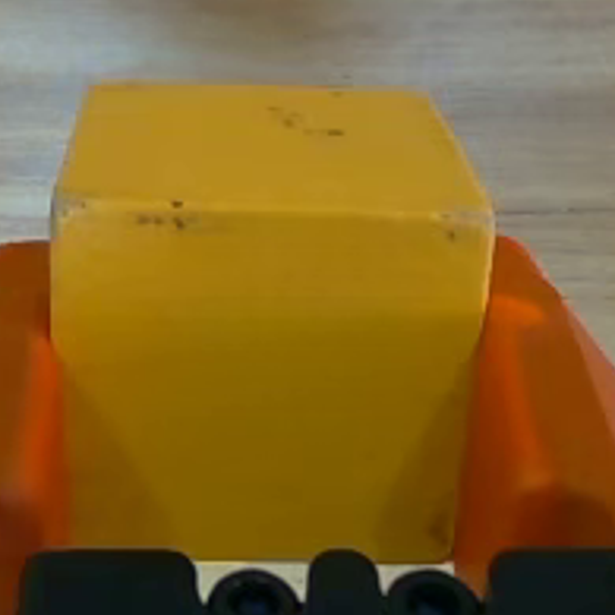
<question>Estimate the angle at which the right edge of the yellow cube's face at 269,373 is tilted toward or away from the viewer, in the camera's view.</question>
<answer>3° away</answer>
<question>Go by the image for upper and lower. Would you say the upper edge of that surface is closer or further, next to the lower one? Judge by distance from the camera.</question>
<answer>closer</answer>
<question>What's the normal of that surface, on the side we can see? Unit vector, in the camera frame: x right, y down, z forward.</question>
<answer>(0.07, 0.45, -0.89)</answer>
